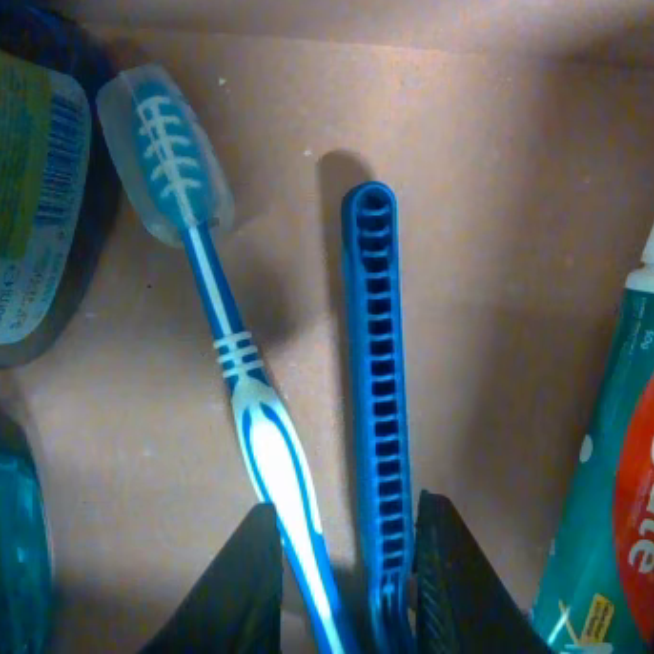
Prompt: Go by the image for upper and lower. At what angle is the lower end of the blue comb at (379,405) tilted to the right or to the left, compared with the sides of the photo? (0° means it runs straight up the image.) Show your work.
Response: Ends: lower (394,653); upper (366,182)
Result: Right by 3°

